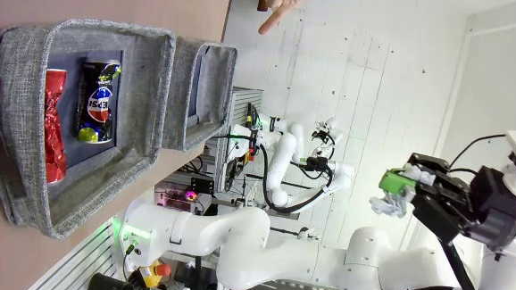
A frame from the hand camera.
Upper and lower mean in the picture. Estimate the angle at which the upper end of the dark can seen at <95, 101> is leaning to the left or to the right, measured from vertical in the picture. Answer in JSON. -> {"direction": "right", "degrees": 3}
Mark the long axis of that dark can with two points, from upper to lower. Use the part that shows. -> <98, 59> and <94, 143>
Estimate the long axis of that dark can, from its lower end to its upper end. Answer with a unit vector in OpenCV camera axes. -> [0.13, -0.97, -0.19]
